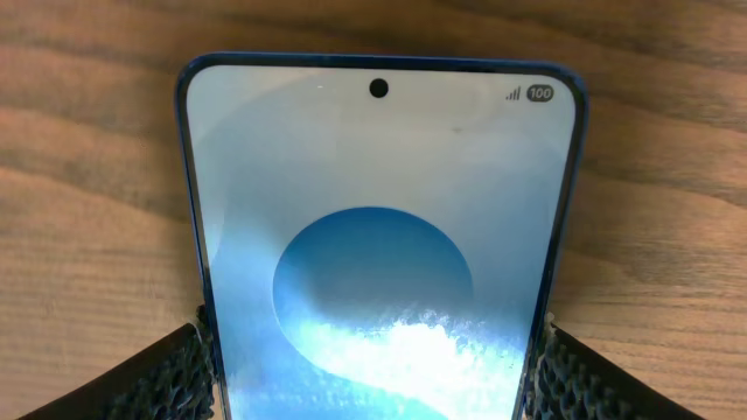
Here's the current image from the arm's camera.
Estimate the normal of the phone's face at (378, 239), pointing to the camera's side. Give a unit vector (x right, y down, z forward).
x=-0.04, y=0.34, z=-0.94
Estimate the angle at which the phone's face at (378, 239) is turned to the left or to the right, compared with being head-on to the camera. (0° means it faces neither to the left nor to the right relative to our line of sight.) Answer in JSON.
{"direction": "left", "degrees": 1}
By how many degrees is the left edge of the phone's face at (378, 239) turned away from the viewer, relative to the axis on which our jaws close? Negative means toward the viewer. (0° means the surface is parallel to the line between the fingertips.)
2
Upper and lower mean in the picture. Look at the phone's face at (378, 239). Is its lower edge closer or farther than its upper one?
Farther.
